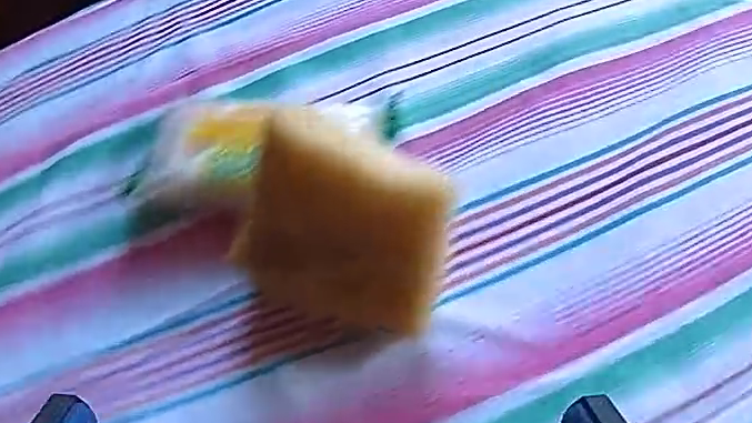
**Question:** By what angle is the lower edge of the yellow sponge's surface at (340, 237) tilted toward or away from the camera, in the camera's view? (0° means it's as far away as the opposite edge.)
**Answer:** 25 degrees away.

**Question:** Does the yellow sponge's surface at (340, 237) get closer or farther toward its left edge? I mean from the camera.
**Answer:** Farther.

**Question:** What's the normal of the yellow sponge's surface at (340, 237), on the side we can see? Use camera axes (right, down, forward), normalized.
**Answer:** x=-0.29, y=0.36, z=-0.89

